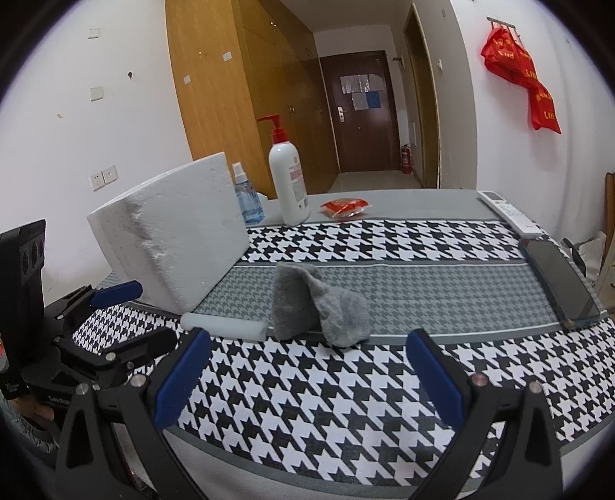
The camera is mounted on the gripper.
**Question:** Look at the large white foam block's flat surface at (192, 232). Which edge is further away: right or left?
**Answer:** The right edge.

